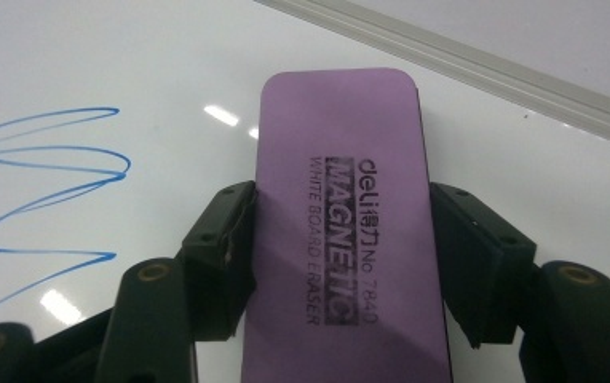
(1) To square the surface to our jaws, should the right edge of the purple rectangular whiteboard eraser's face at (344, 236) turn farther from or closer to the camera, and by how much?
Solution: Turn it 5 deg farther from the camera.
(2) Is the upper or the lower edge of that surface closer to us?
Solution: Lower.
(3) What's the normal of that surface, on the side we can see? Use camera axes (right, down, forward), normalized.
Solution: [-0.08, -0.28, -0.96]
